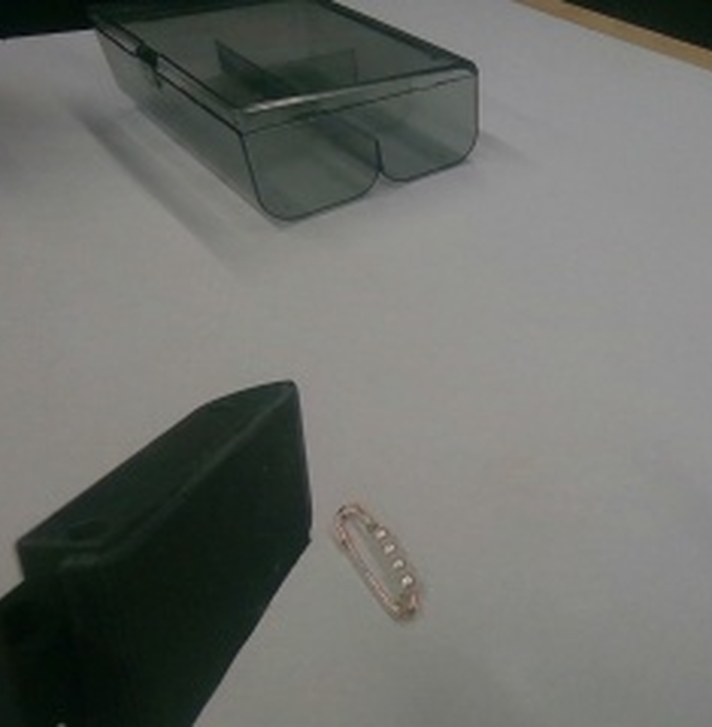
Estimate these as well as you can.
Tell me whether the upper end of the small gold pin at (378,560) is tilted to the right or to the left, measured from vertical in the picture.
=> Left.
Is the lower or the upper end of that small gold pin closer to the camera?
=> Lower.
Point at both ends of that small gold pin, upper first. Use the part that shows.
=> (340,507) and (416,614)
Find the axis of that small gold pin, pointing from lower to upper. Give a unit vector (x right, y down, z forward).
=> x=-0.45, y=-0.53, z=0.72
